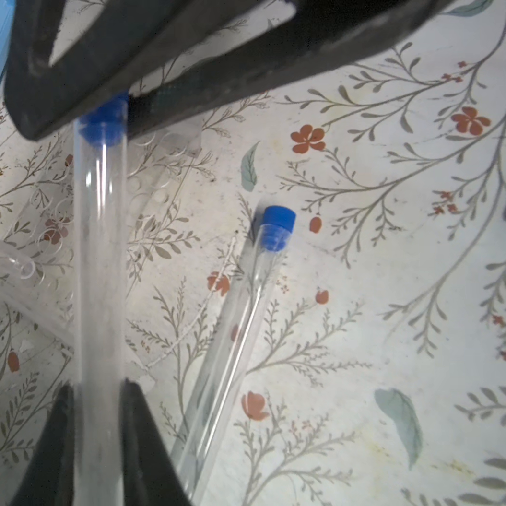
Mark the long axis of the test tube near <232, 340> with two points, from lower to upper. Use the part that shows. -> <178, 490> and <281, 206>
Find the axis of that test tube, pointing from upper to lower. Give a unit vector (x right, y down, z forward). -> [-0.34, 0.89, -0.30]
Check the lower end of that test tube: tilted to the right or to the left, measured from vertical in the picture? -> left
